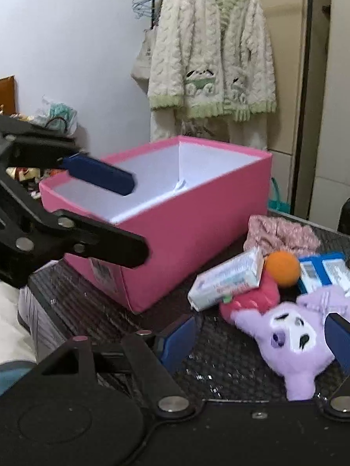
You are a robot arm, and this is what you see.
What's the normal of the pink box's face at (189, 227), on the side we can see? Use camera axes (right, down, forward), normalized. (0.70, 0.32, -0.64)
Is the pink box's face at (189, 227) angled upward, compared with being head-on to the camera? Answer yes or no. no
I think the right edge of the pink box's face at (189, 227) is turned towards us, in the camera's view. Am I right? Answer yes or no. no
